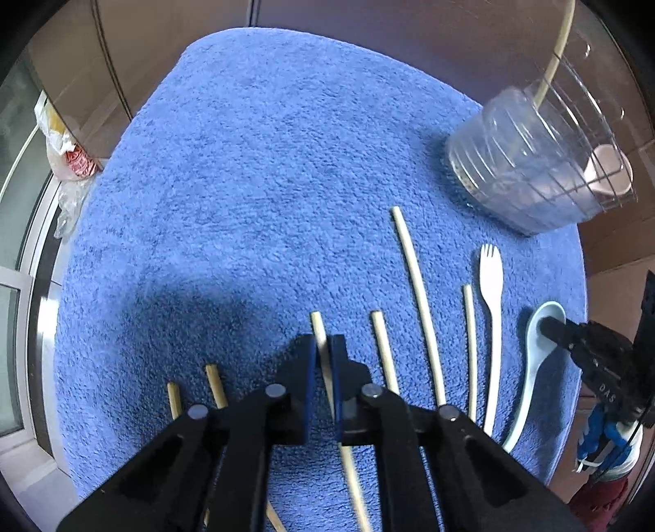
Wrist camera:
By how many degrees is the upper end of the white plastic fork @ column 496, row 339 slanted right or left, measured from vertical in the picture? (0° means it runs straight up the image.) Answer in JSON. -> {"direction": "none", "degrees": 0}
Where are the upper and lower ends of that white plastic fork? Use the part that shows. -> column 487, row 243 and column 488, row 434
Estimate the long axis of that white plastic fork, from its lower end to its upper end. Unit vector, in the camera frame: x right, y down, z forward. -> [-0.05, -0.98, 0.19]
